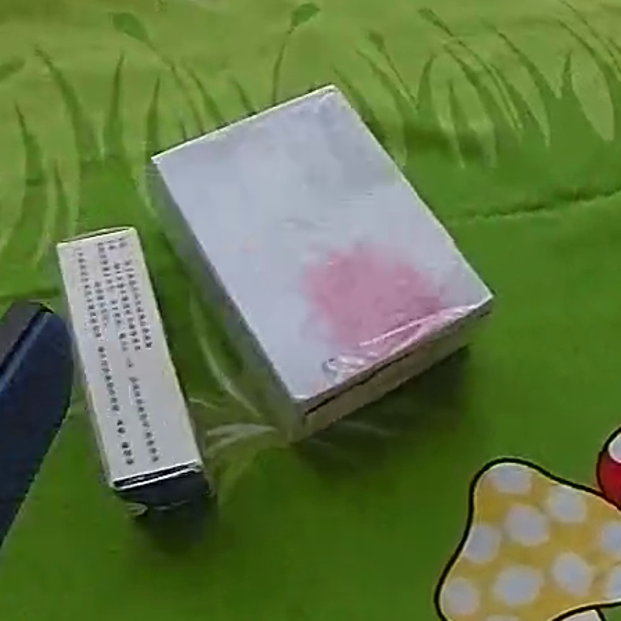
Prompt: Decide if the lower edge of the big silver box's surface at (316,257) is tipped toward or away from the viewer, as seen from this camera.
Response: Toward the viewer.

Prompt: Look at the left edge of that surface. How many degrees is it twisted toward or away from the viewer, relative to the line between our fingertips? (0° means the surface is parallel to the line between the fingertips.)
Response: Toward the viewer by 8 degrees.

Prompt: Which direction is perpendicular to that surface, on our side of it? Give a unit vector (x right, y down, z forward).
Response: (0.10, -0.44, -0.89)

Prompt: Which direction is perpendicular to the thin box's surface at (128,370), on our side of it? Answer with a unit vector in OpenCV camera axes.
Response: (0.09, -0.43, -0.90)

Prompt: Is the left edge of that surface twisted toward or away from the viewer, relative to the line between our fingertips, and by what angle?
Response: Toward the viewer by 7 degrees.

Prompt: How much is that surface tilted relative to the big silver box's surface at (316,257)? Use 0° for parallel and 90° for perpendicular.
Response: 1 degree.

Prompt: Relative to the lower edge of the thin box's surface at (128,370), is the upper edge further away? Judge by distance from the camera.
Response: Yes.

